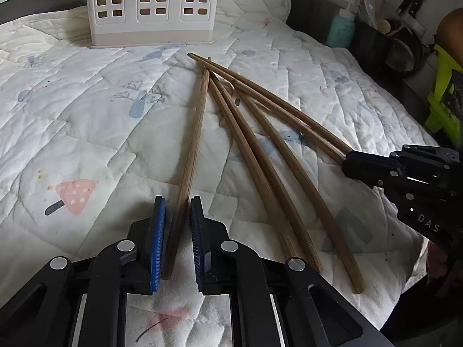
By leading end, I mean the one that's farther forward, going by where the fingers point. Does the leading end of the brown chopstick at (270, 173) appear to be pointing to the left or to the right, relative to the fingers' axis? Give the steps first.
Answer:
Ends: upper (211, 76); lower (317, 274)
Axis, lower to upper (right, down, forward): (-0.35, -0.79, 0.50)
Fingers: (-0.23, -0.37, 0.90)
Result: Left
